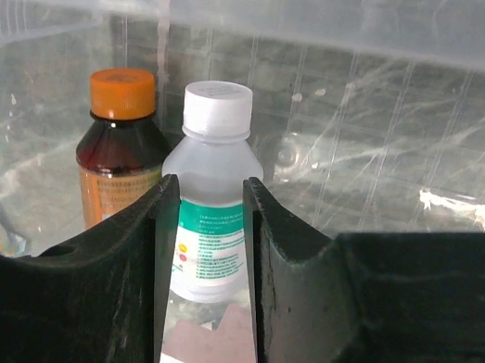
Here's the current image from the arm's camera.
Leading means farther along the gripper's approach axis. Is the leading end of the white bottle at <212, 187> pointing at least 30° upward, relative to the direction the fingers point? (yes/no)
yes

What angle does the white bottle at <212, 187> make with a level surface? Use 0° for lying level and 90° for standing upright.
11°

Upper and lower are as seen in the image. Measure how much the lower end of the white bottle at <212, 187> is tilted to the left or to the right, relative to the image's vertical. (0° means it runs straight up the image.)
to the left by 2°

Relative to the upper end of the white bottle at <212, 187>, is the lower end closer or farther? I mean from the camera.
farther

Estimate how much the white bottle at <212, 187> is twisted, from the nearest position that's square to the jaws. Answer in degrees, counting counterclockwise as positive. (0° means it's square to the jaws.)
-3

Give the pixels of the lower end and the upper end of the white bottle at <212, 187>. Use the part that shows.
<209, 302> and <216, 81>

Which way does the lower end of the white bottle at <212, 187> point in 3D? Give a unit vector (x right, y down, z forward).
x=-0.05, y=0.94, z=0.32

